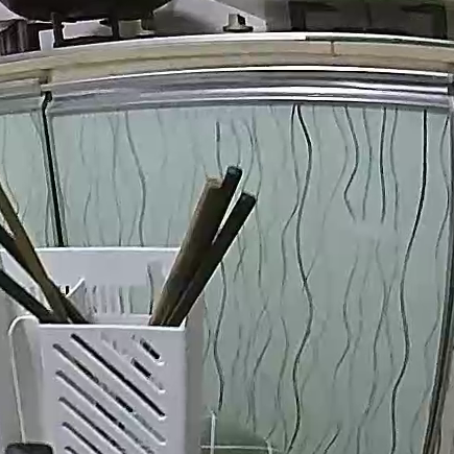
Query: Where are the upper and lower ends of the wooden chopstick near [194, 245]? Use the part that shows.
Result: [232, 164] and [155, 325]
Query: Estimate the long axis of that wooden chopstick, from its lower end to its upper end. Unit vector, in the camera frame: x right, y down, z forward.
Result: [0.39, -0.76, -0.52]
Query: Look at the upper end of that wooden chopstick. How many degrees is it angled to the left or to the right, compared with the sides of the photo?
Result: right by 25°
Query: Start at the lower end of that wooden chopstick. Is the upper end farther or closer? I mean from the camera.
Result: closer
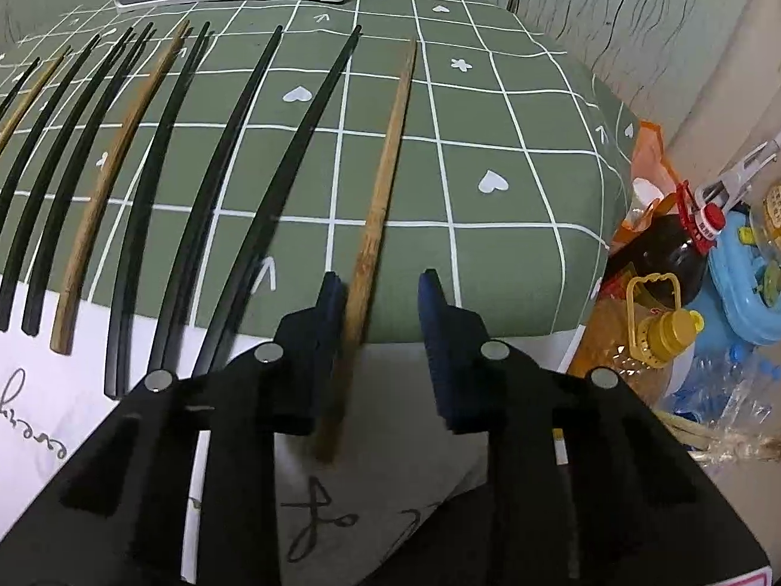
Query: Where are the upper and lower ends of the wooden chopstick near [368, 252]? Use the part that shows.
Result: [413, 40] and [323, 462]
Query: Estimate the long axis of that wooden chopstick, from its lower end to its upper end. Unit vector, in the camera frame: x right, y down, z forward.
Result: [0.15, -0.91, 0.40]
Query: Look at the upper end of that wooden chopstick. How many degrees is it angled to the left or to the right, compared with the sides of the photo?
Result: right by 12°
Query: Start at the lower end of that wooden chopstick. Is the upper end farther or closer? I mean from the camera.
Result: farther
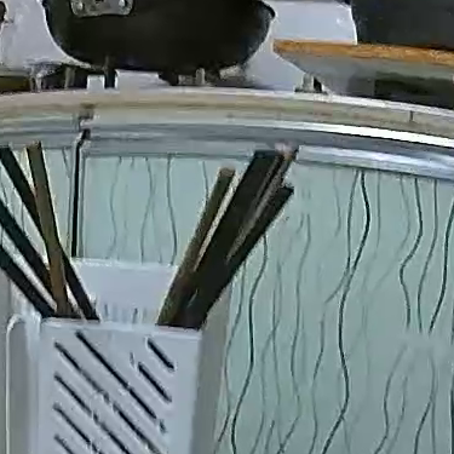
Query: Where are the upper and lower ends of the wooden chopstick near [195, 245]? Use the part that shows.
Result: [230, 167] and [161, 325]
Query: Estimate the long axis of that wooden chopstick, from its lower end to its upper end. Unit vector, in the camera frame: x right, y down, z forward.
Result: [0.37, -0.84, -0.39]
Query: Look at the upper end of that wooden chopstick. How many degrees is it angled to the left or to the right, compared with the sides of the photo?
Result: right by 24°
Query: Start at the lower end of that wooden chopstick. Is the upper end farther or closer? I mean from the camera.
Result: closer
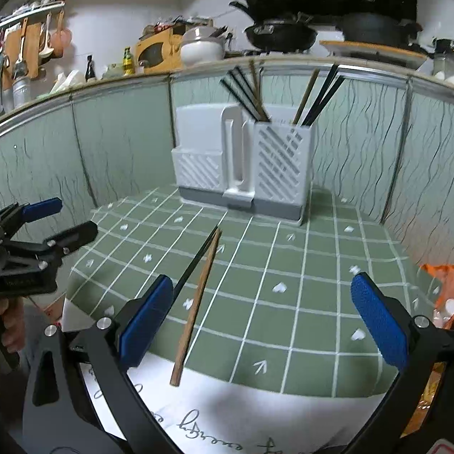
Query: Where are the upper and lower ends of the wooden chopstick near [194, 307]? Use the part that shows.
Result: [220, 228] and [173, 386]
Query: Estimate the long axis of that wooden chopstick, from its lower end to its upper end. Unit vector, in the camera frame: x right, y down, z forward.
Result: [0.19, -0.60, 0.78]
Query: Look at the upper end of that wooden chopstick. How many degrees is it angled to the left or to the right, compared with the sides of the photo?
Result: right by 16°
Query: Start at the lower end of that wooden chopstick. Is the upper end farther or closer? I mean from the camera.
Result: farther
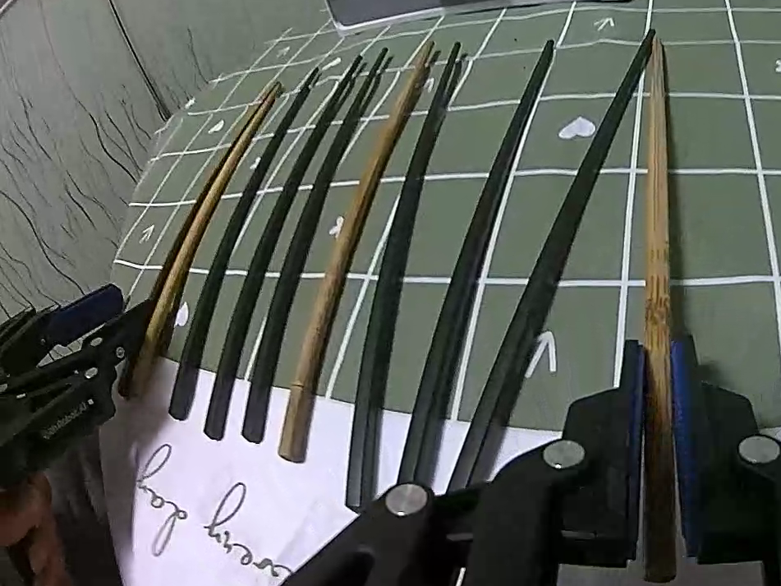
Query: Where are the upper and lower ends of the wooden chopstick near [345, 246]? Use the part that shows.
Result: [436, 43] and [290, 460]
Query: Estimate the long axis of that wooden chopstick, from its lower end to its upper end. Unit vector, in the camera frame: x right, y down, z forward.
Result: [0.23, -0.84, 0.49]
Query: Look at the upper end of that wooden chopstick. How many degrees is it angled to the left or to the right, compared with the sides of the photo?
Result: right by 19°
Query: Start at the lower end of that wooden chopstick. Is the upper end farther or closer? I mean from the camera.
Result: farther
